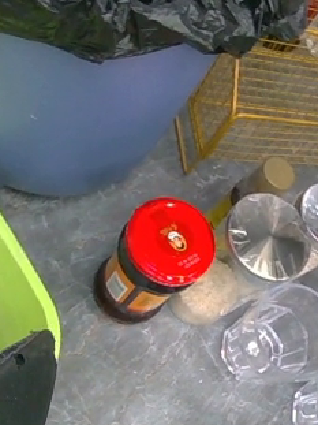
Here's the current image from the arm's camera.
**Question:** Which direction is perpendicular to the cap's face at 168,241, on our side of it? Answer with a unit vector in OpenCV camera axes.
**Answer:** (0.24, -0.42, -0.87)

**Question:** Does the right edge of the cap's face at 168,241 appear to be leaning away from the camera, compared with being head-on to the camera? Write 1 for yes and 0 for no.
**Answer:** 1

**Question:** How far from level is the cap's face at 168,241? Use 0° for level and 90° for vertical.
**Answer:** 4°

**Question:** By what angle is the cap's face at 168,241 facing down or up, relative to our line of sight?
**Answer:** 23° up

